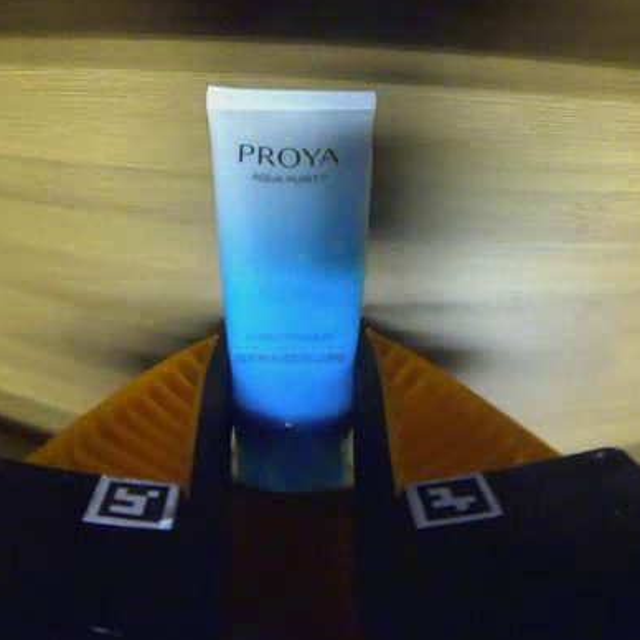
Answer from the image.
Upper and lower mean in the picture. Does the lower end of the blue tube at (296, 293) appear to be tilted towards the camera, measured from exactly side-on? no
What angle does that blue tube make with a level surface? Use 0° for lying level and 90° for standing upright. 18 degrees
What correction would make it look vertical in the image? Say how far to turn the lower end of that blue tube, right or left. turn it 2 degrees right
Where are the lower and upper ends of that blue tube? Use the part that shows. (290, 495) and (302, 87)
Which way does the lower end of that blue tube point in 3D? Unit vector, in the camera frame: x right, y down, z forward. [-0.04, 0.86, 0.52]
